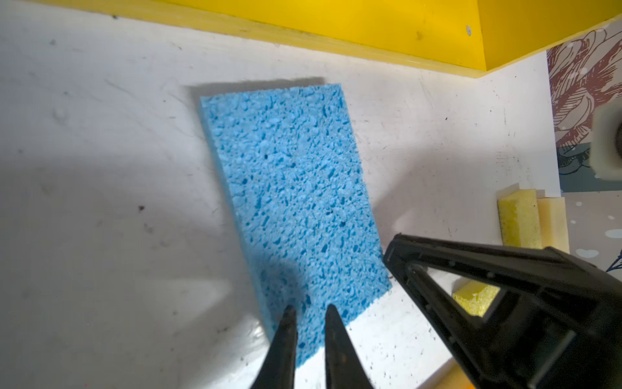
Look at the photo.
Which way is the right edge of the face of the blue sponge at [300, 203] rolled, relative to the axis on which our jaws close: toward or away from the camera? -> Away from the camera.
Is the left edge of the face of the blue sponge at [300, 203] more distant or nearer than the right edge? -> Nearer.
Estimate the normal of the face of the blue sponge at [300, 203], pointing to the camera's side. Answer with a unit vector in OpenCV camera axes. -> [0.50, -0.03, -0.87]
